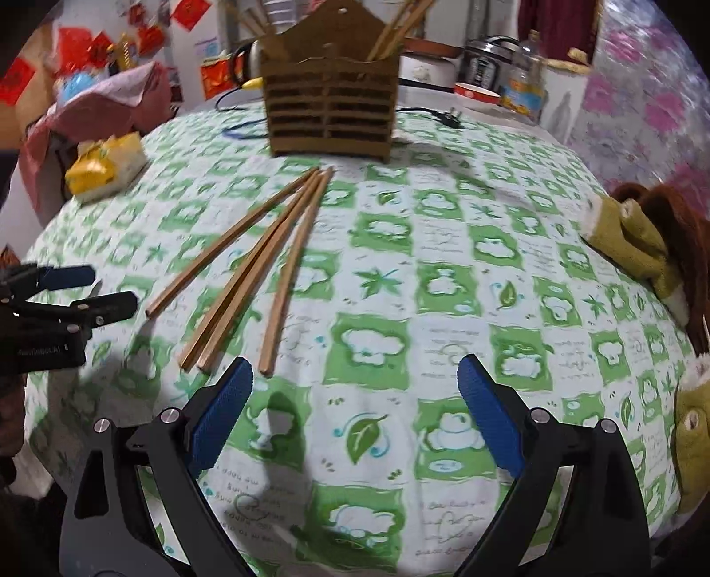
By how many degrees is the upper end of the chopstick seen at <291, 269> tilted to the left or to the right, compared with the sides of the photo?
18° right
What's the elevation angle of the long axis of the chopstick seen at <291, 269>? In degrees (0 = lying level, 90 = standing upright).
1°
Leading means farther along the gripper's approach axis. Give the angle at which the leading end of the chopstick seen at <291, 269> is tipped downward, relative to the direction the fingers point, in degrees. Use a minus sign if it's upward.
-36
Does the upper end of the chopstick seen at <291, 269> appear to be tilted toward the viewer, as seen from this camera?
No
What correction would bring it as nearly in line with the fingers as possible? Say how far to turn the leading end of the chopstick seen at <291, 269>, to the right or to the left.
Turn it 7° left
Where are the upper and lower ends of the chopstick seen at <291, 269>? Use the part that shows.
<329, 166> and <261, 374>
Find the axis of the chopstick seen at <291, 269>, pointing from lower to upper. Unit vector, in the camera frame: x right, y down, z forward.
x=0.10, y=-0.78, z=0.61
